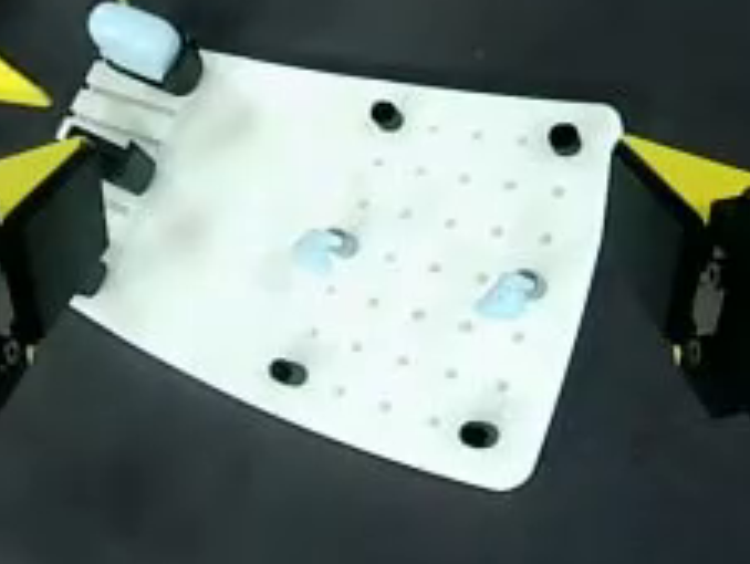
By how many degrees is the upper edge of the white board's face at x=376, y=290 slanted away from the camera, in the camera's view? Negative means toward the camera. 13
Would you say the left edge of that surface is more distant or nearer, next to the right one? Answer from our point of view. More distant.
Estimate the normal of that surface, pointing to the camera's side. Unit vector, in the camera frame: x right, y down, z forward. (-0.36, -0.22, -0.91)
